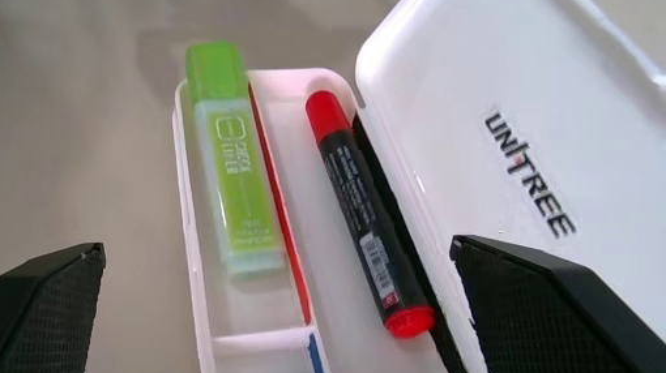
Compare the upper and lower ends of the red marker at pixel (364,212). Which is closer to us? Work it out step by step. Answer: Ends: lower (412,337); upper (318,91)
Axis, upper to lower (right, down, forward): x=0.28, y=0.79, z=-0.55
Result: Lower
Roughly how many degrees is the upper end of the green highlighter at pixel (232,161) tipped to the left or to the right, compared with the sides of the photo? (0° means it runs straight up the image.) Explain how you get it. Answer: Ends: upper (208,42); lower (255,275)
Result: 11° left
